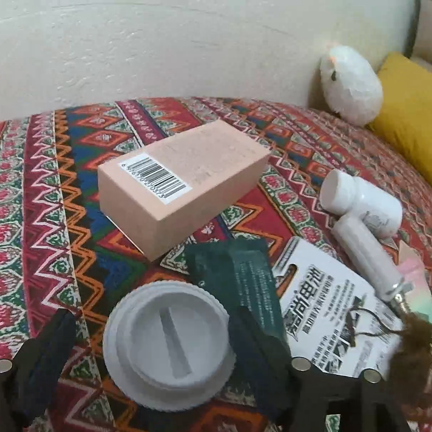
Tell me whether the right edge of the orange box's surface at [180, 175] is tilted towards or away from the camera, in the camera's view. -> Away from the camera.
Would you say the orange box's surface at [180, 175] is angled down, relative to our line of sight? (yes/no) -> No.
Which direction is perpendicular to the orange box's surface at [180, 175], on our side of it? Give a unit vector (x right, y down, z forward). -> (0.28, -0.66, -0.70)
